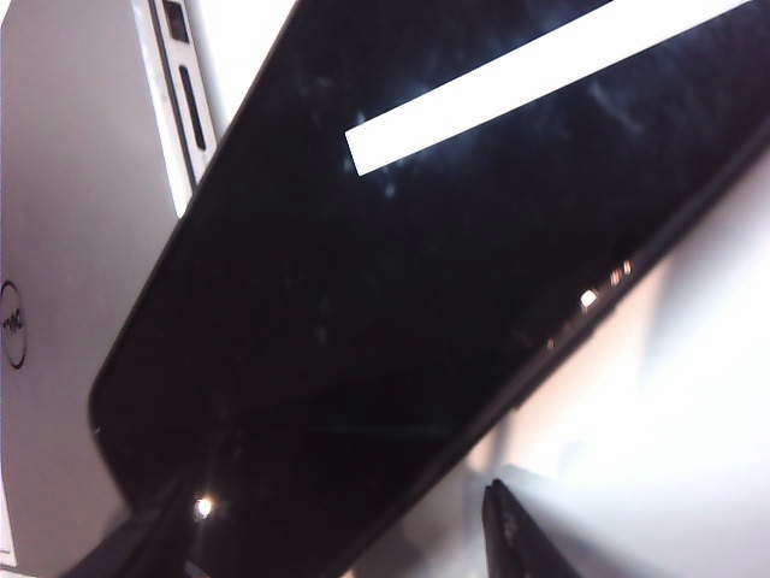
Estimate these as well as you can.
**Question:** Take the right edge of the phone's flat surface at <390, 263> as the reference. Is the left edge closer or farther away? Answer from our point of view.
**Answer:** Farther away

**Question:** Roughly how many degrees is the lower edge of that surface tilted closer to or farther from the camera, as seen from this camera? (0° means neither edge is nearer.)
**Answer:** 0°

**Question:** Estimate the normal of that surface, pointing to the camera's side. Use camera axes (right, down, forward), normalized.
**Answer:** [-0.52, 0.04, -0.85]

